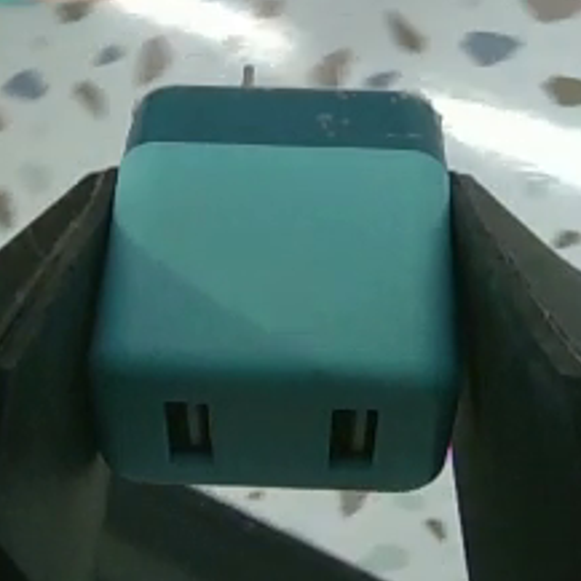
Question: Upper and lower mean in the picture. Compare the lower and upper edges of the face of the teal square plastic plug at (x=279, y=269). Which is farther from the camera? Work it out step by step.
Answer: Normal (right, down, forward): [0.01, -0.45, -0.89]
Result: Upper

